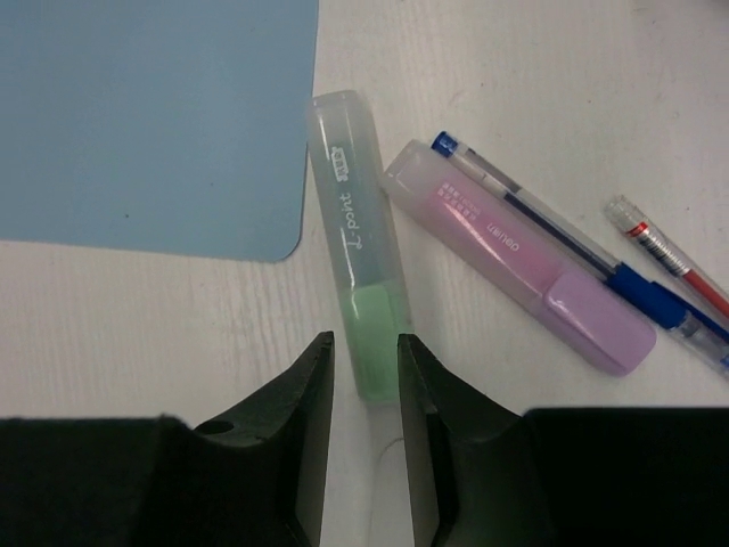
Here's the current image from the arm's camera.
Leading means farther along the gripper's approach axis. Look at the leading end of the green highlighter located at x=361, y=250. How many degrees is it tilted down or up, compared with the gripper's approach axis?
up by 39°
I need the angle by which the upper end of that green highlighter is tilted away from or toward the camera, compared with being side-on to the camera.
away from the camera by 7°
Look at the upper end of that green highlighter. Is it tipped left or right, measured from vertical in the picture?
left
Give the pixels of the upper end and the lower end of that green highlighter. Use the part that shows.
x=333, y=91 and x=388, y=403
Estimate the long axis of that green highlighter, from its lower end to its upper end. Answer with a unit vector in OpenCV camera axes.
x=-0.17, y=-0.98, z=0.06
